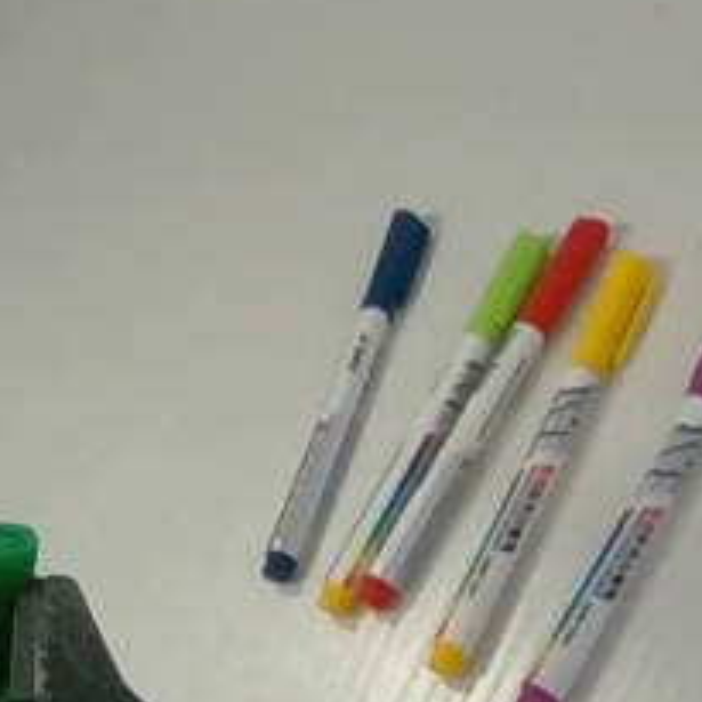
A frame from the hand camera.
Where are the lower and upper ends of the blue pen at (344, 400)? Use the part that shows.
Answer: (274, 581) and (416, 215)
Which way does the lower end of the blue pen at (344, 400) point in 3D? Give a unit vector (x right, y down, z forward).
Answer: [-0.32, 0.84, -0.44]
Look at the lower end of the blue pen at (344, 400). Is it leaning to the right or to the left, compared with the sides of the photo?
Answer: left
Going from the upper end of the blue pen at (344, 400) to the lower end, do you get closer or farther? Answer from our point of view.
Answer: closer
